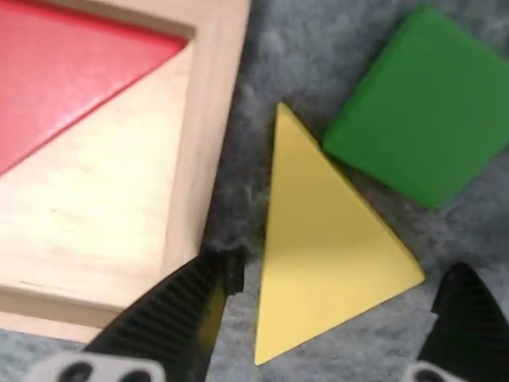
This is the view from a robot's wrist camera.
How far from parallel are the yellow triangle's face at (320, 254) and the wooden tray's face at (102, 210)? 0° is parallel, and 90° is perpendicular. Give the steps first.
Normal (right, down, forward): x=-0.06, y=0.50, z=-0.86
Other normal: x=-0.06, y=0.53, z=-0.85
Result: 2°
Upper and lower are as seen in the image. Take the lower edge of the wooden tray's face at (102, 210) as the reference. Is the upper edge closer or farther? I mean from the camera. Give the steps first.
Normal (right, down, forward): x=-0.06, y=0.53, z=-0.85
Result: Closer
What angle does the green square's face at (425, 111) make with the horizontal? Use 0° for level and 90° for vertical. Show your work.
Normal (right, down, forward): x=-0.07, y=0.52, z=-0.85
Up: x=-0.05, y=0.53, z=-0.85
Result: 1°
